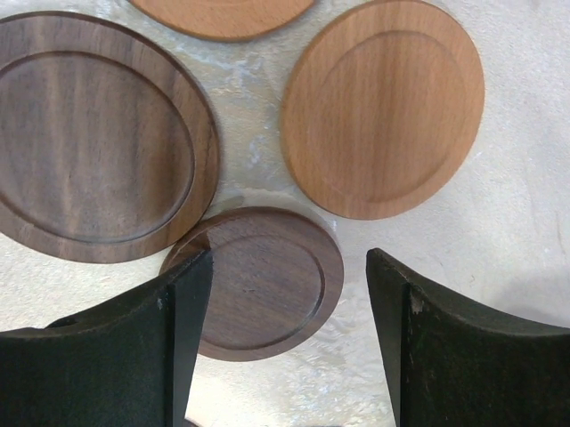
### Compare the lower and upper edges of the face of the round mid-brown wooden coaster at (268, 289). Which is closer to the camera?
Upper

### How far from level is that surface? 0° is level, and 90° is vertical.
3°

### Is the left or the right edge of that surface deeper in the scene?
Right

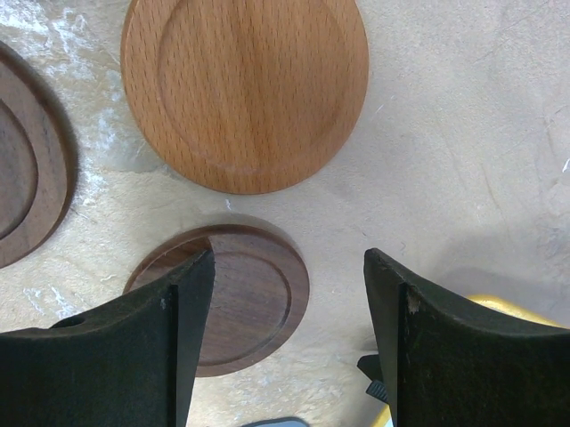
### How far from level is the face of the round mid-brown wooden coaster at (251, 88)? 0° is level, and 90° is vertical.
1°

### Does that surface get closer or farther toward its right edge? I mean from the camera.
Farther

